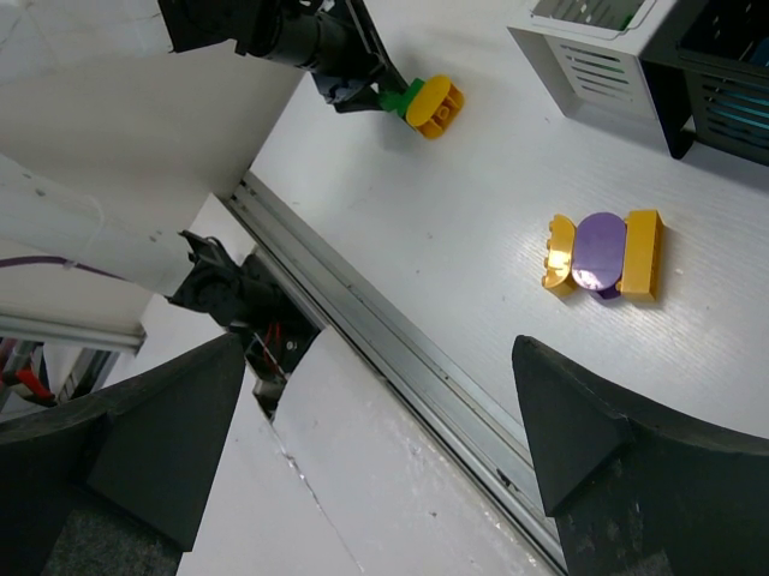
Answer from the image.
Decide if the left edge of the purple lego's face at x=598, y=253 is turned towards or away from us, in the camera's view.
away
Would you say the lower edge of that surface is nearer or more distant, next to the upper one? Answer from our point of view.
nearer
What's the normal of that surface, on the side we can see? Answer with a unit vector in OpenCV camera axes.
[-0.61, -0.25, -0.75]
